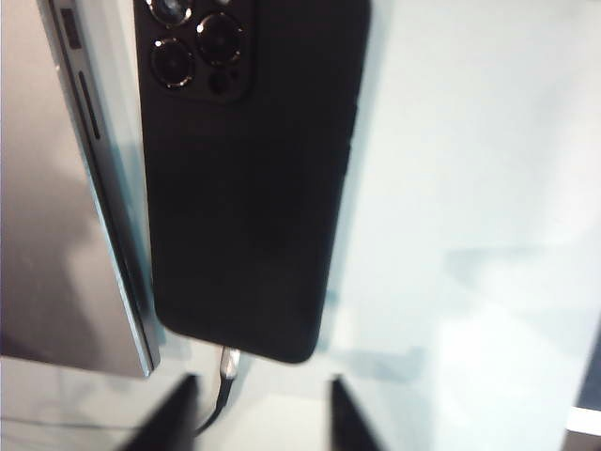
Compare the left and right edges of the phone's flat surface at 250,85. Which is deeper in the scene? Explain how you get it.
Normal (right, down, forward): [-0.27, 0.35, -0.90]
Result: the left edge
